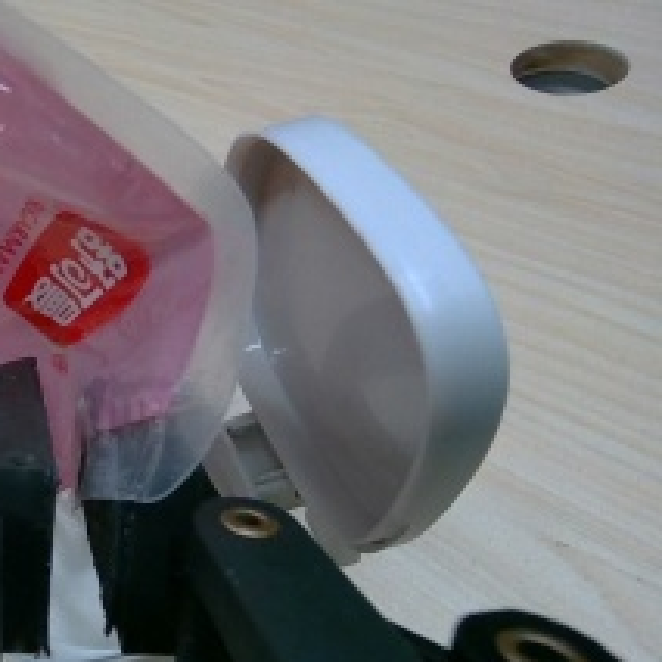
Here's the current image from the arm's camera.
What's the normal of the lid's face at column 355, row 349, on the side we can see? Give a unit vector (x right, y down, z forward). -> [-0.91, 0.25, -0.33]
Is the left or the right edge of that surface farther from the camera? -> left
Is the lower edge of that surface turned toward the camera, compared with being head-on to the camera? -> no
